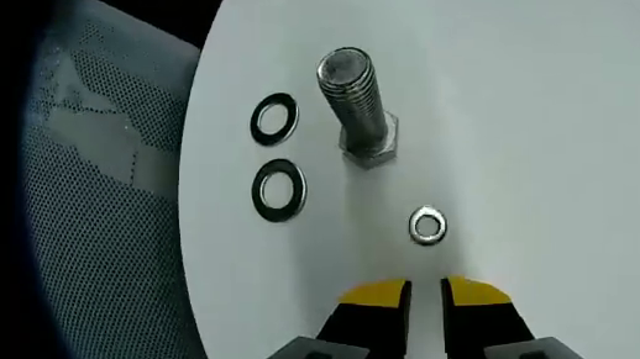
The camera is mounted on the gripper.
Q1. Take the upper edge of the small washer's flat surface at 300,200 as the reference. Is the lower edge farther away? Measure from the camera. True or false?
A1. False

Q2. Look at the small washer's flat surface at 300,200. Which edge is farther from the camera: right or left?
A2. Left

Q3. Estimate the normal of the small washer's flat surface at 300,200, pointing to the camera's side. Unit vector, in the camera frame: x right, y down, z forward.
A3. [-0.34, -0.23, -0.91]

